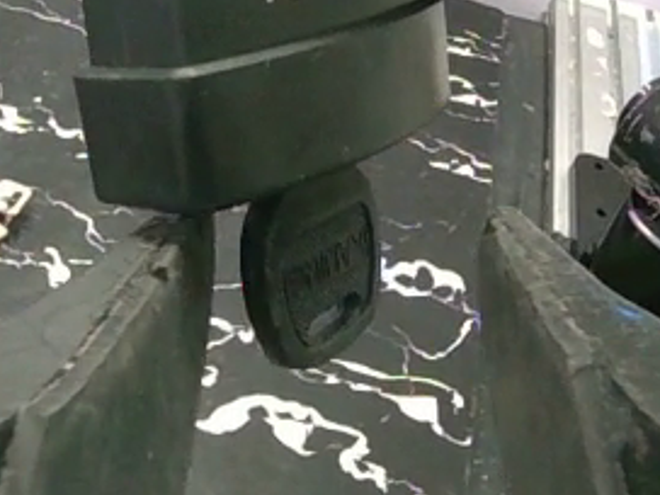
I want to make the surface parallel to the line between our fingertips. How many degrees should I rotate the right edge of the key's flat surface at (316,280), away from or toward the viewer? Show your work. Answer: Normal (right, down, forward): [0.69, 0.33, -0.65]
Line between the fingertips: [1.00, 0.00, -0.02]
Result: turn it 45 degrees toward the viewer
